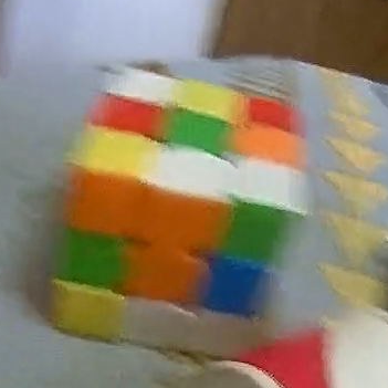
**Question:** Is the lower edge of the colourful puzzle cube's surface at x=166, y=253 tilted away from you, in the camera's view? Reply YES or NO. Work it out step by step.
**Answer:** Normal (right, down, forward): (-0.08, 0.56, -0.82)
Result: YES

